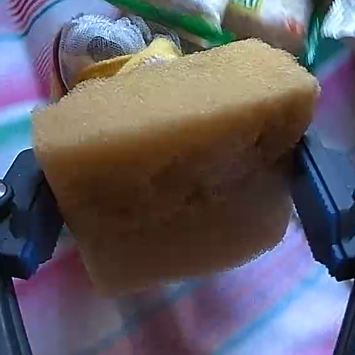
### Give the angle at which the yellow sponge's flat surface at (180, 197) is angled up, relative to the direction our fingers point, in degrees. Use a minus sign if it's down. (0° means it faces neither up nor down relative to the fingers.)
-2

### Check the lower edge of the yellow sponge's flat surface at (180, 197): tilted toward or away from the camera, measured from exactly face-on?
Away

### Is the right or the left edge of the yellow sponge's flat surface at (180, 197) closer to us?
The left edge

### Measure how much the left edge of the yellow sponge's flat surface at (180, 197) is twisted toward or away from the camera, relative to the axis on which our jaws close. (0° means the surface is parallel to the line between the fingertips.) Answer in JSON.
{"direction": "toward", "degrees": 15}

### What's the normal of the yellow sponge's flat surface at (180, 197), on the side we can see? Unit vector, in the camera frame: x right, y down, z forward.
[0.27, 0.64, -0.72]

